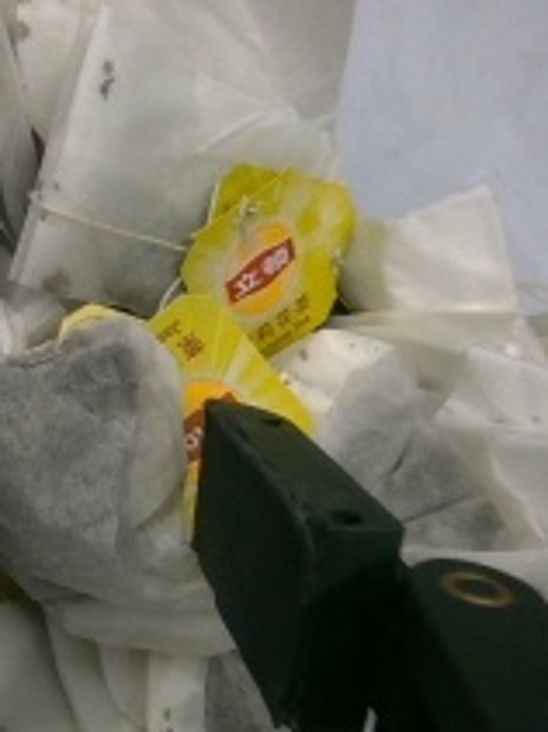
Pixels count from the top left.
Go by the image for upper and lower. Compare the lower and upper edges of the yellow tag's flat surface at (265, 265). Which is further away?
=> lower
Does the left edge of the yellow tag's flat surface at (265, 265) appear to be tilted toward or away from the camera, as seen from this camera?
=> toward
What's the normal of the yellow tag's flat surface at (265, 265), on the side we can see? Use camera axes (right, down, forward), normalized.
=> x=0.69, y=0.32, z=-0.65
